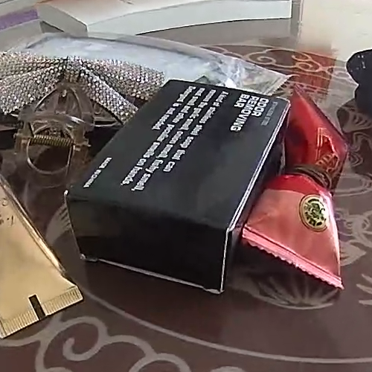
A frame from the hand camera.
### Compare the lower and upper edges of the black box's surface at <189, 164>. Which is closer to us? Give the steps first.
Normal (right, down, forward): x=0.00, y=-0.79, z=-0.62
Result: lower

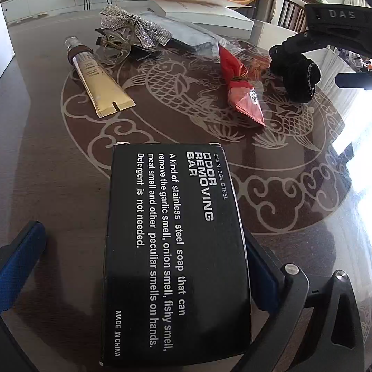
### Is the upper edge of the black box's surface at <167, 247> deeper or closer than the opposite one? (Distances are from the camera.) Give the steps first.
Normal (right, down, forward): x=0.20, y=-0.51, z=-0.84
Result: deeper

